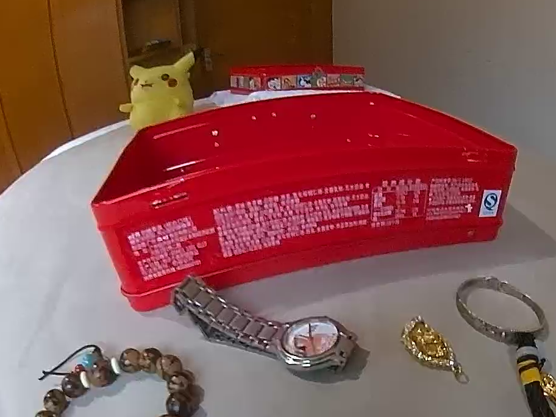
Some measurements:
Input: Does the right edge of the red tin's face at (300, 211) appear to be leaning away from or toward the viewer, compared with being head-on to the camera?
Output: Away
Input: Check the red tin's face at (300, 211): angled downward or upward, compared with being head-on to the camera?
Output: Down
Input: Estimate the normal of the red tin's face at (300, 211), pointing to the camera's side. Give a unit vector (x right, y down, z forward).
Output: [0.21, 0.36, -0.91]
